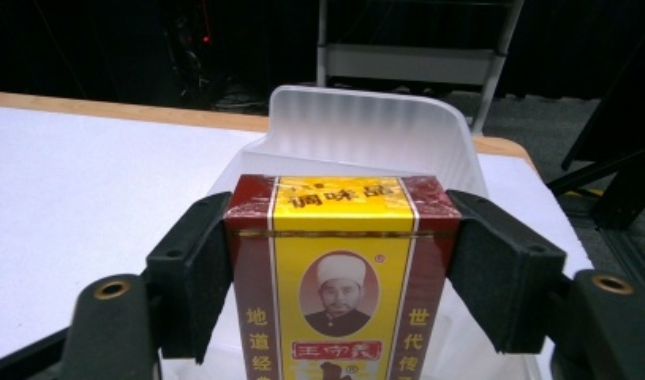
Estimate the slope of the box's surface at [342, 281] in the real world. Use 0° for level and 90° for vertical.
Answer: 72 degrees
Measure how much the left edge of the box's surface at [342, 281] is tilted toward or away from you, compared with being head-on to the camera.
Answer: 7 degrees toward
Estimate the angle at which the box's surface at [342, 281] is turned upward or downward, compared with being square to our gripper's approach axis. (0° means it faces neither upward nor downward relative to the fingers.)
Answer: 4 degrees down
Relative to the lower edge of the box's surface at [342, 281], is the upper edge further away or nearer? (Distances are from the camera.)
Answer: Nearer
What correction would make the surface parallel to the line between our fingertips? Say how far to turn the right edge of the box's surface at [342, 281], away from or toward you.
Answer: 0 degrees
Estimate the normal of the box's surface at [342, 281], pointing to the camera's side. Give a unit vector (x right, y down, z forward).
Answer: (0.05, 0.38, -0.92)
